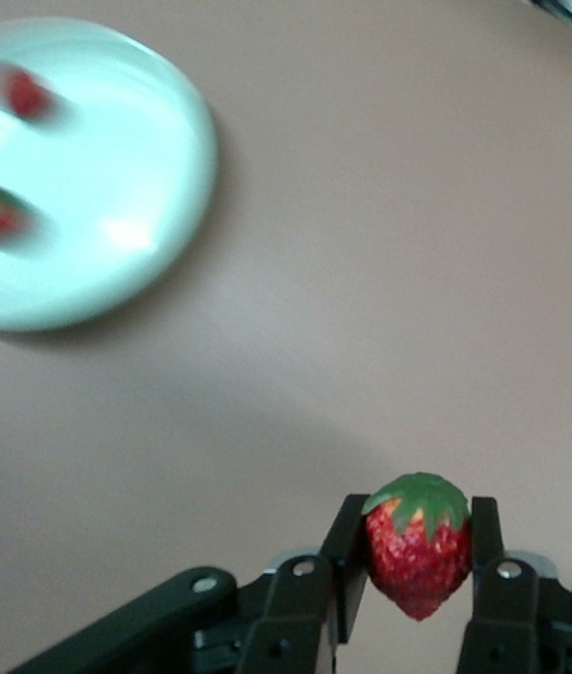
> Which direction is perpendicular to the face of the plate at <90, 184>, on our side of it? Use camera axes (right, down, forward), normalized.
[-0.30, -0.26, -0.92]
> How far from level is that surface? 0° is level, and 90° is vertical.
1 deg
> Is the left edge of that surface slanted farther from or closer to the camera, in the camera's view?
Farther
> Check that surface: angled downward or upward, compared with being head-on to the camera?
Up
